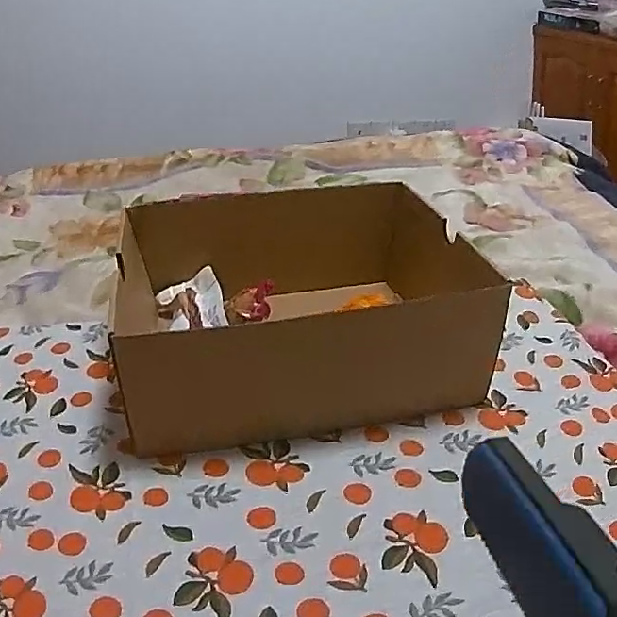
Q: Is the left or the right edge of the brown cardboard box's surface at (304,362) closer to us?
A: Left.
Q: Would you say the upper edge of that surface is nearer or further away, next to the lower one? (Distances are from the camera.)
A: Nearer.
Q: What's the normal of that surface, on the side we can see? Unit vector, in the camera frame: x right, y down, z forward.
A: (0.24, 0.56, -0.79)
